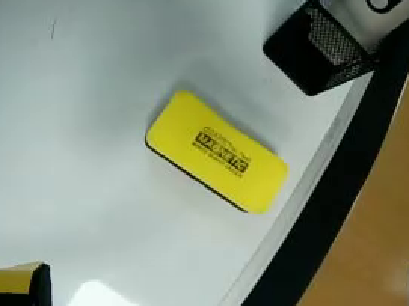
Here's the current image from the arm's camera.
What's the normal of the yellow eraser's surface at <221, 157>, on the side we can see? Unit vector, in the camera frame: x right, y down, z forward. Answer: (0.22, -0.08, -0.97)
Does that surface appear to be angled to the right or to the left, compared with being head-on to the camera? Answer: Right.
